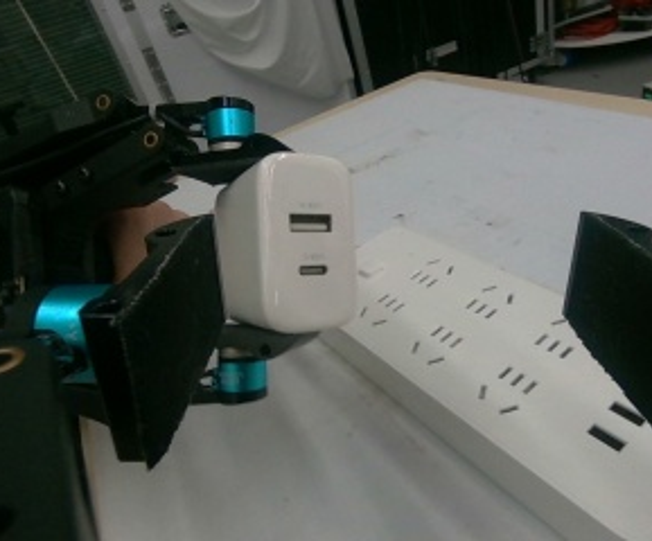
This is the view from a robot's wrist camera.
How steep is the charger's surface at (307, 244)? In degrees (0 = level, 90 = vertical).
66°
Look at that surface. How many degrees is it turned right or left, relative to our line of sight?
right by 21°
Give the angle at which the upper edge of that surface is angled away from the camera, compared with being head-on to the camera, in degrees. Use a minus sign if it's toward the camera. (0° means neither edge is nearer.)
4
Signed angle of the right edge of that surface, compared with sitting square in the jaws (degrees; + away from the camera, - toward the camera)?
26
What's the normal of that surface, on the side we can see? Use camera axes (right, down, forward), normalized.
(0.39, -0.01, -0.92)
